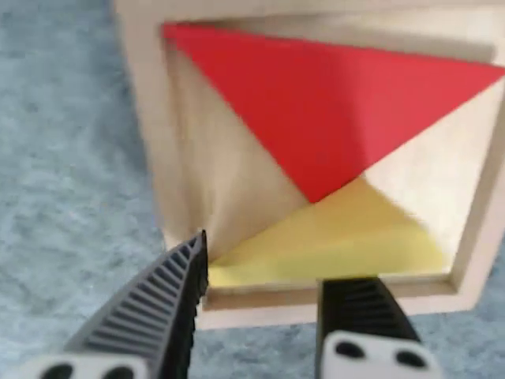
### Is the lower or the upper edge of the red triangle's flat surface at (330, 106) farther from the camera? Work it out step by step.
Normal (right, down, forward): [-0.01, 0.52, -0.86]
Result: lower

